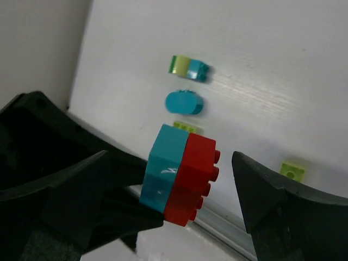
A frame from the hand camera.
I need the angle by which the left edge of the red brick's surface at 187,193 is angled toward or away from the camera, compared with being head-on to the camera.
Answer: 10° away from the camera
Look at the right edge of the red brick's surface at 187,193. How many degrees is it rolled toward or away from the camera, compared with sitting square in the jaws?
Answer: 8° toward the camera
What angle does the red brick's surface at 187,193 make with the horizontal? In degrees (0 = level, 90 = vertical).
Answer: 36°
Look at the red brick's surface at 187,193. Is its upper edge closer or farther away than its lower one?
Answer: closer
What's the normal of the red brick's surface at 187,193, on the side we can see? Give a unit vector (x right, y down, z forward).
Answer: (-0.17, 0.53, -0.83)
